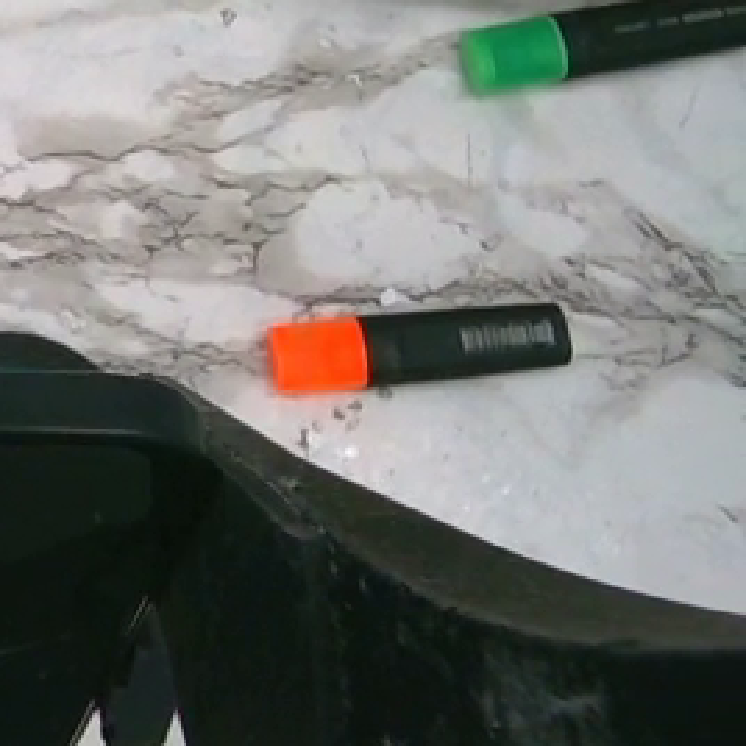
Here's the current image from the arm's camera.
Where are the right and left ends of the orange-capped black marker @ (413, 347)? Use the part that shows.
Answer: (569, 332) and (271, 361)
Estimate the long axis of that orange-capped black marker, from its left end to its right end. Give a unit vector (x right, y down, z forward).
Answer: x=0.95, y=-0.12, z=0.28
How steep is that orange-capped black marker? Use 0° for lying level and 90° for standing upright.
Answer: 2°
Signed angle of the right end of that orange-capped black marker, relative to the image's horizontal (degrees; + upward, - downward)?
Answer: 6
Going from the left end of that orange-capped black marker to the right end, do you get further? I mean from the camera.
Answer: Yes
